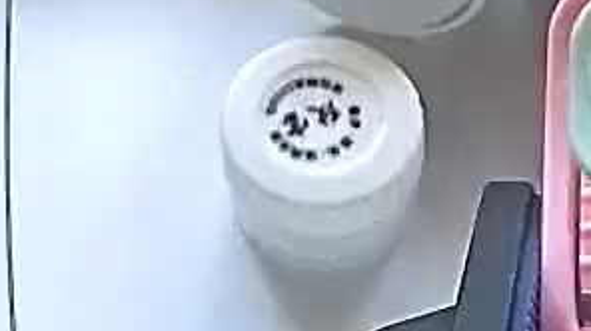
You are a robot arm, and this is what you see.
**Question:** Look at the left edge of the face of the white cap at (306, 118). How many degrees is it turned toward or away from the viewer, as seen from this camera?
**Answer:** 2 deg away

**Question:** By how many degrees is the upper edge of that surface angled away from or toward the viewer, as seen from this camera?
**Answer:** 31 deg away

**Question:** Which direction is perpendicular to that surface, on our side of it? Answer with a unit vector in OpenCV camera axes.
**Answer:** x=-0.04, y=-0.49, z=-0.87

